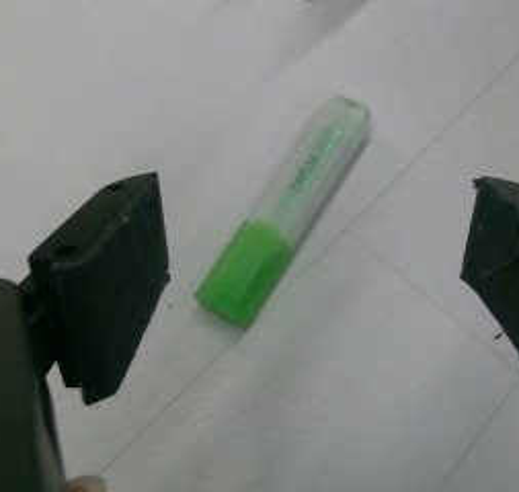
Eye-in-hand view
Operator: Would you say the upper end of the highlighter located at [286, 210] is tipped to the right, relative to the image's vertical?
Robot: yes
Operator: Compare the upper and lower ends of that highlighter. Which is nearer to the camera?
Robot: lower
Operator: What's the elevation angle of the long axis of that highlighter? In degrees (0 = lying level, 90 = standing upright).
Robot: 1 degree
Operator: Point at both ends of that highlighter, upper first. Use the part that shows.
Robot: [357, 100] and [217, 316]
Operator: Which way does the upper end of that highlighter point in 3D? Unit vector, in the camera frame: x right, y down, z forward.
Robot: [0.52, -0.81, 0.28]
